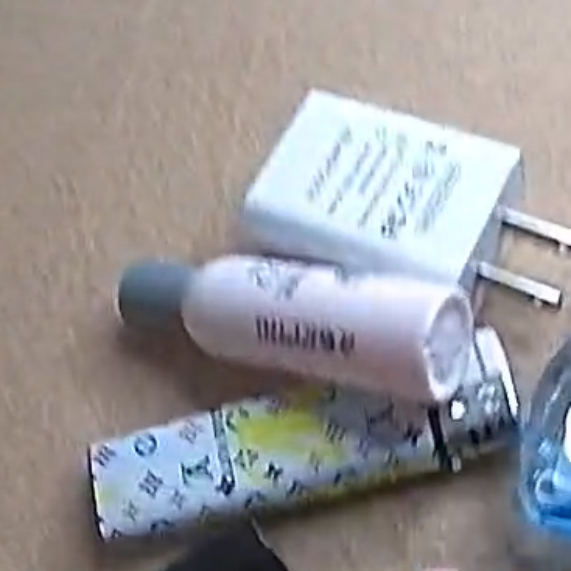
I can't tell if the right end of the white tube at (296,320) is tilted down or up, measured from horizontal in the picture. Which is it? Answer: down
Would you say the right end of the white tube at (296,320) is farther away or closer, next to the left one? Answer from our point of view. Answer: closer
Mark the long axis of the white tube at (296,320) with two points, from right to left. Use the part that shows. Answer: (472,361) and (120,280)
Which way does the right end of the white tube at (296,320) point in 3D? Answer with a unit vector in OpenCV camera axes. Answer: x=0.81, y=0.16, z=-0.57
